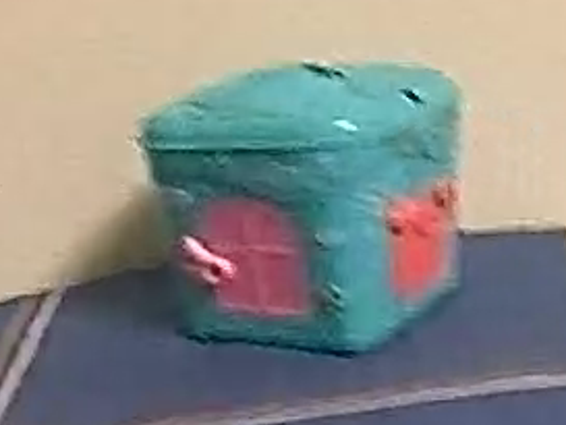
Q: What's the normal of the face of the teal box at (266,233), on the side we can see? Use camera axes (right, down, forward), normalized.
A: (-0.50, 0.39, -0.78)
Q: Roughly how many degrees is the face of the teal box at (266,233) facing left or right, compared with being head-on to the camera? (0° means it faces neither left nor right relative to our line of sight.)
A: 33° left.
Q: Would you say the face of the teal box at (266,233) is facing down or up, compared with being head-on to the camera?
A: Down.
